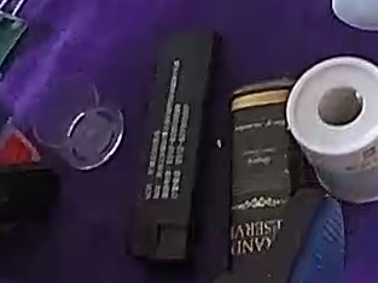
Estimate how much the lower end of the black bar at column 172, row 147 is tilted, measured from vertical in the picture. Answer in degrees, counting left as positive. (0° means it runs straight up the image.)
6
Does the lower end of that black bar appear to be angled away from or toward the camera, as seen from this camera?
toward the camera
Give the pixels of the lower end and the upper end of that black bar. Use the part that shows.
column 162, row 265 and column 188, row 30
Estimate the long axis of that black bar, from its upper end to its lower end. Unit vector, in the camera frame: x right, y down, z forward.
x=-0.11, y=0.89, z=-0.44
